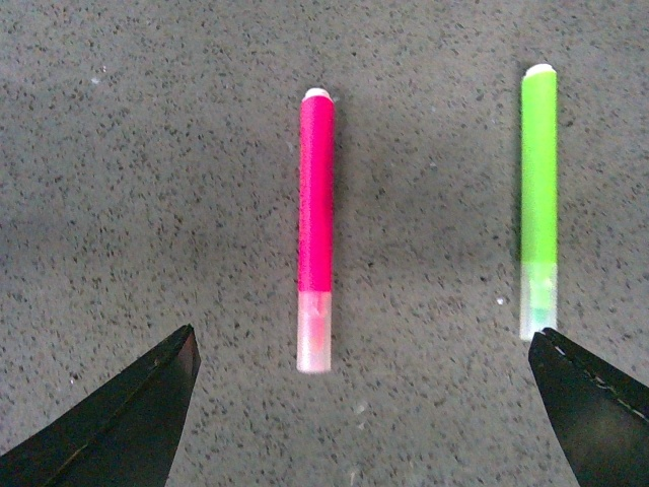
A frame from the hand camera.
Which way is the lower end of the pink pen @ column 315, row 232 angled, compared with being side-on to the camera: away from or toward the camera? toward
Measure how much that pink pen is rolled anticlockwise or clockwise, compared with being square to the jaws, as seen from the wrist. 0°
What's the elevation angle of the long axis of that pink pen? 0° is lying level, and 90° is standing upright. 0°
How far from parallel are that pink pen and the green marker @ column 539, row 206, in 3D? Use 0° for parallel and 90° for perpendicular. 2°
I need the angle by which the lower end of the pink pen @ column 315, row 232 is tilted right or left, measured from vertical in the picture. left by 1°
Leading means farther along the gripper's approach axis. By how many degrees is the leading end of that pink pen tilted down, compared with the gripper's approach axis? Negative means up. -53
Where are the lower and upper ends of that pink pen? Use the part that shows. column 312, row 372 and column 318, row 88
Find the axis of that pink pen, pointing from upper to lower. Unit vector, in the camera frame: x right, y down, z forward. (-0.02, 0.99, -0.13)
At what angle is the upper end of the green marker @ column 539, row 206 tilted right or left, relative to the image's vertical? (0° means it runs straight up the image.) 0°
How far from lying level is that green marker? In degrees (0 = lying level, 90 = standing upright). 1°
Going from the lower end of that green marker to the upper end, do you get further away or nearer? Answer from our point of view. further away
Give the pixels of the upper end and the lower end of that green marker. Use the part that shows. column 538, row 64 and column 539, row 341
